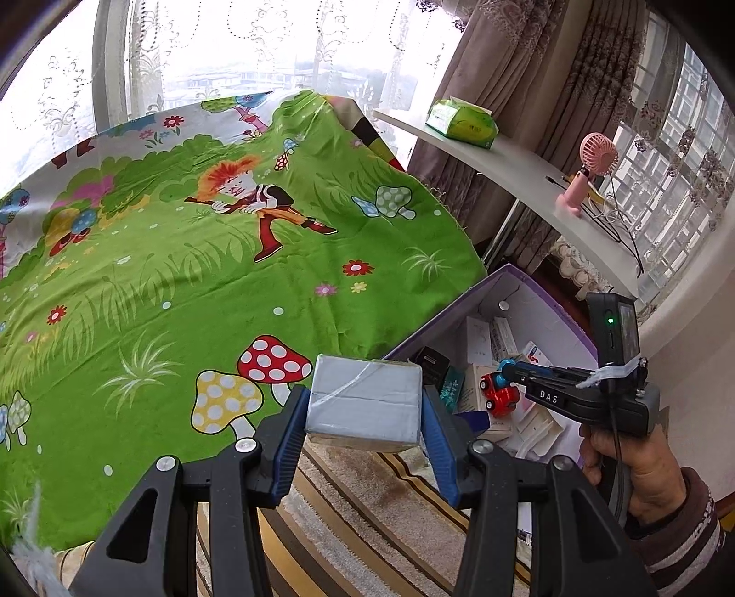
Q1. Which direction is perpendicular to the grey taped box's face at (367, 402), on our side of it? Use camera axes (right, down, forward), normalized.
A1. (0.09, -0.57, -0.82)

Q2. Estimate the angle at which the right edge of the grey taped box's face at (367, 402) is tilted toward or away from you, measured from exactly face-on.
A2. away from me by 6°

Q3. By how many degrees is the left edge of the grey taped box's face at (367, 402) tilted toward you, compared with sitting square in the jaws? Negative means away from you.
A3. 4

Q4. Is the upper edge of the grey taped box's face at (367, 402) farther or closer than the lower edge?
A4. farther

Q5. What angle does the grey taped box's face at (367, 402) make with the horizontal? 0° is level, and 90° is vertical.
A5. 8°

